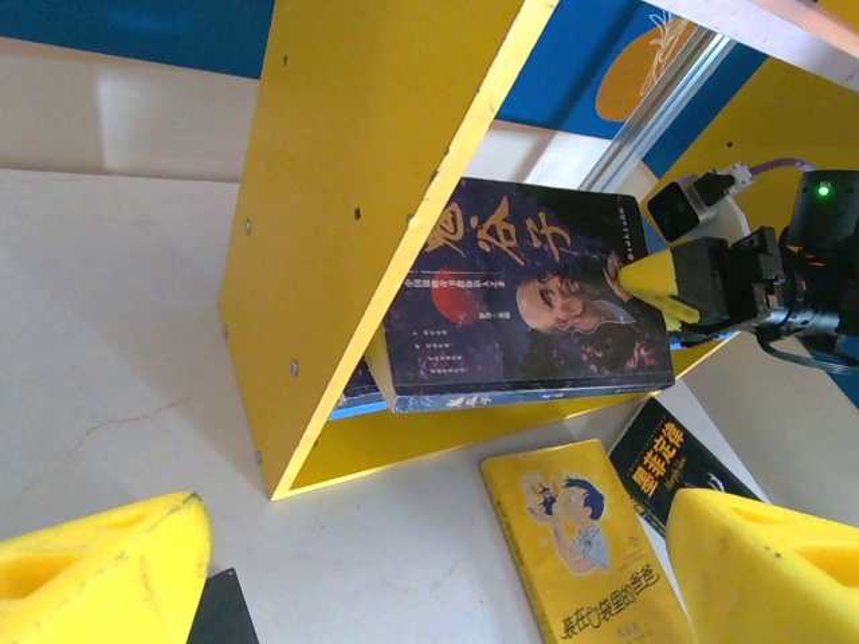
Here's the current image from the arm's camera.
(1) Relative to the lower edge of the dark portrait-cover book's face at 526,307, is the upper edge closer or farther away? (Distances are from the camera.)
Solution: Farther away
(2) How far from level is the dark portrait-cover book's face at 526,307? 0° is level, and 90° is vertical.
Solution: 19°
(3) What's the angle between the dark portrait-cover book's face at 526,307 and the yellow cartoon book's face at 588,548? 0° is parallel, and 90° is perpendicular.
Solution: 19°
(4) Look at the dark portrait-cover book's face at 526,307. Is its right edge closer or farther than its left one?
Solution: Farther
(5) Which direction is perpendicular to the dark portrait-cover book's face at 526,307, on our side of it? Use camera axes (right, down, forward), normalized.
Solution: [0.34, -0.31, -0.89]
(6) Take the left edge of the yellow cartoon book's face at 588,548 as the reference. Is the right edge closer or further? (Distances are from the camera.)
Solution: Further
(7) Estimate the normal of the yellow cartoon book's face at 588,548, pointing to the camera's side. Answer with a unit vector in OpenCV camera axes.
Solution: [0.35, -0.59, -0.73]
